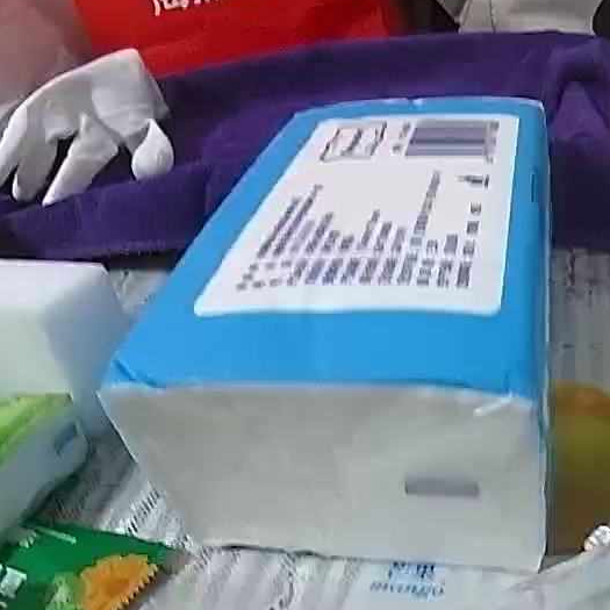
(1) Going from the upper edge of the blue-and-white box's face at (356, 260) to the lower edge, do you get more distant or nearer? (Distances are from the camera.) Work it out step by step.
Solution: Normal (right, down, forward): (-0.21, -0.81, -0.55)
Result: Nearer
